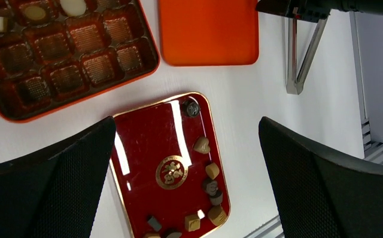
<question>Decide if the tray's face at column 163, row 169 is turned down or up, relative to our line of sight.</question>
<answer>Down.</answer>
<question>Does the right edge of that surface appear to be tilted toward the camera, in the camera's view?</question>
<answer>No.</answer>
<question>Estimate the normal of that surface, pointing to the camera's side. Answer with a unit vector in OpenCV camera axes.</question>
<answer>[0.44, 0.13, -0.89]</answer>
